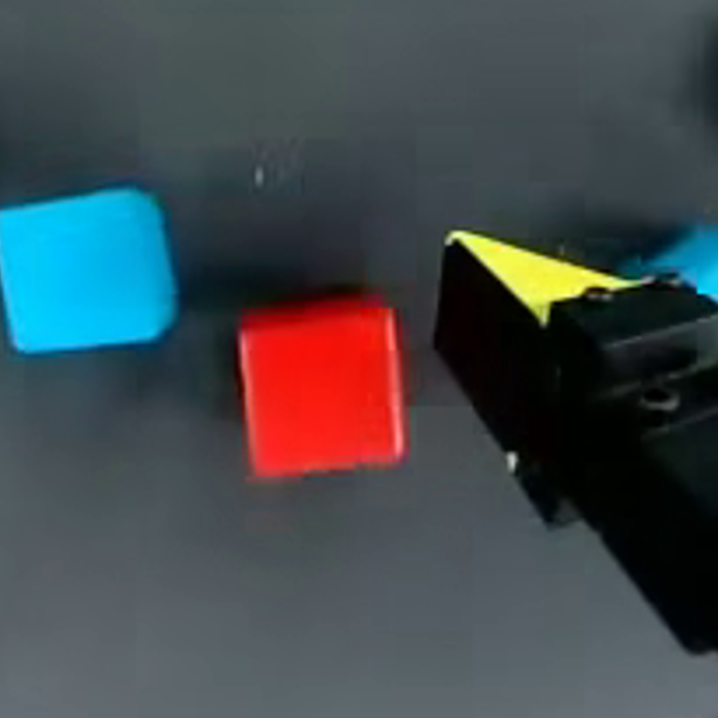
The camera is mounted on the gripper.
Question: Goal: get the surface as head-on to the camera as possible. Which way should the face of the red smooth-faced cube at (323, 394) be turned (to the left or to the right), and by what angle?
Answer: turn it left by 3 degrees

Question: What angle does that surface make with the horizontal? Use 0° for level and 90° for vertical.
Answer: 1 degree

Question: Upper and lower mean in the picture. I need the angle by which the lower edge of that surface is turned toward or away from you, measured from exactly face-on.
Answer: away by 13 degrees

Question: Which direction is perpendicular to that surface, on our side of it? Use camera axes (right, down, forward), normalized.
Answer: x=0.10, y=0.18, z=-0.98

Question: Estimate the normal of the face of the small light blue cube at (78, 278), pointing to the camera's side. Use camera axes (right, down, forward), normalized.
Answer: x=0.16, y=0.16, z=-0.97

